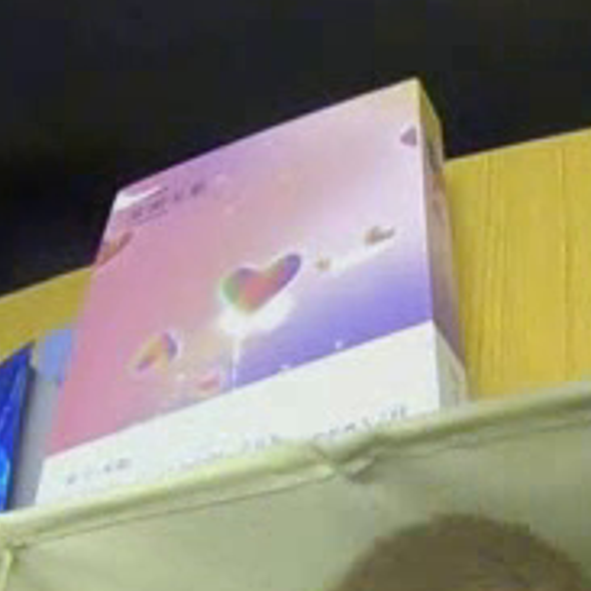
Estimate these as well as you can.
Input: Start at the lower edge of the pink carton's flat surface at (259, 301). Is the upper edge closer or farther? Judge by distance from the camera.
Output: Farther
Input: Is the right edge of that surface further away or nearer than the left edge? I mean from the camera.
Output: Nearer
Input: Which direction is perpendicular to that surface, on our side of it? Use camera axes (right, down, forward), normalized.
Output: x=-0.50, y=-0.64, z=-0.58
